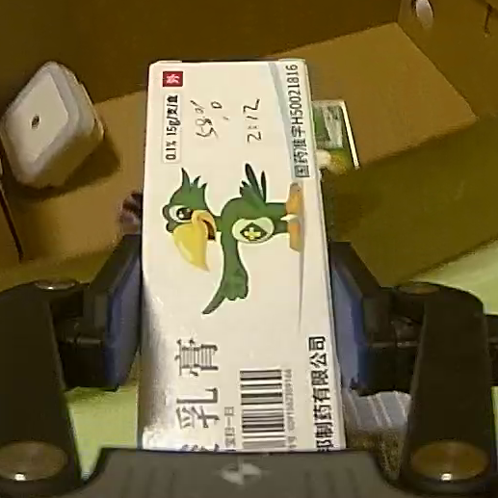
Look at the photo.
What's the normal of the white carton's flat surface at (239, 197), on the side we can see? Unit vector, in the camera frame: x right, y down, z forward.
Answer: (0.04, -0.40, -0.91)
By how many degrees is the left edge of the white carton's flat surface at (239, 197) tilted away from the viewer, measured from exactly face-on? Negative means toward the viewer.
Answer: -2
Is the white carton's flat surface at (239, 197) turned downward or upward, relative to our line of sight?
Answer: up
